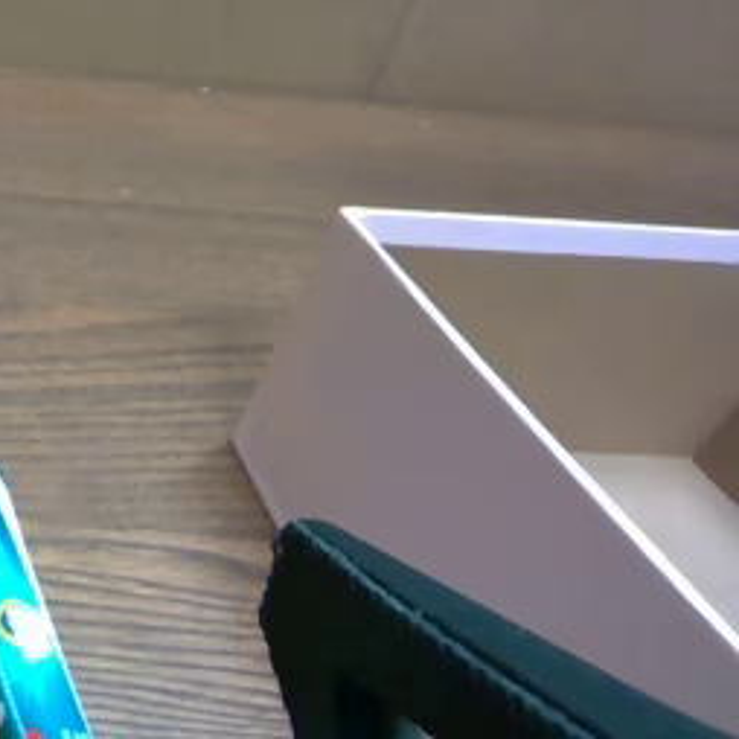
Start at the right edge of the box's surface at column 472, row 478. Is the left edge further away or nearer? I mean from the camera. Further away
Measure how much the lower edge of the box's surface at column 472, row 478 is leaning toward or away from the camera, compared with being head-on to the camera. 0 degrees
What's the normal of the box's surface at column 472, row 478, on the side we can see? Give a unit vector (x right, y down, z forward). x=-0.83, y=-0.03, z=-0.55
